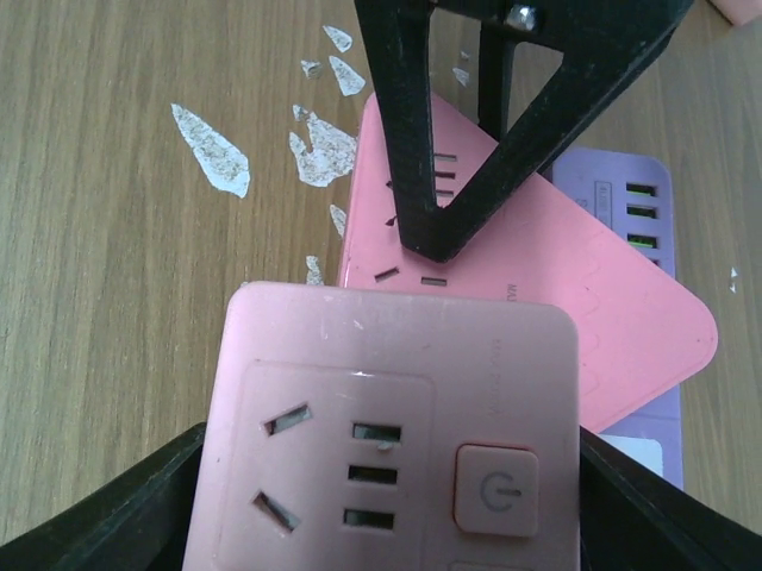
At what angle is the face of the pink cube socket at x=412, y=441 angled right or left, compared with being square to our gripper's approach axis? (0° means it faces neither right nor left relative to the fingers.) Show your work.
Normal (right, down, forward): (-0.04, -0.25, -0.97)
Fingers: (0.00, -0.44, 0.90)
Result: Left by 2 degrees.
